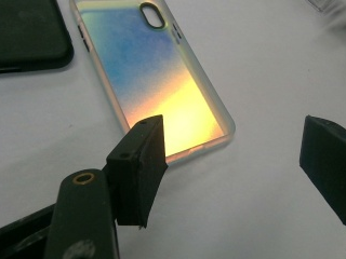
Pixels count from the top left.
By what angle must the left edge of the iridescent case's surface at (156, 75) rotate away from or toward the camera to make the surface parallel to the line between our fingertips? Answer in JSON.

{"turn": "away", "degrees": 21}

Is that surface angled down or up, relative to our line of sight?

Up

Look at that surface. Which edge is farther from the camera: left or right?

The right edge

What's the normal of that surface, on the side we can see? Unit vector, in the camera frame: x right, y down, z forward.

(0.23, -0.44, -0.87)

